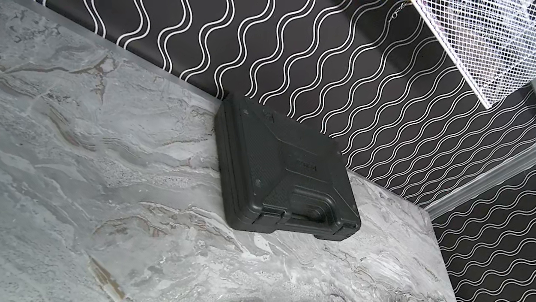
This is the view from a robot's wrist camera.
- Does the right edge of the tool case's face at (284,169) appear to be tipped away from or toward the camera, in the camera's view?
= Away
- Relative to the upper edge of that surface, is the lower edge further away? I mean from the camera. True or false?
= False
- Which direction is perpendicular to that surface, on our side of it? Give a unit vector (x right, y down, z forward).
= x=0.54, y=-0.57, z=-0.62
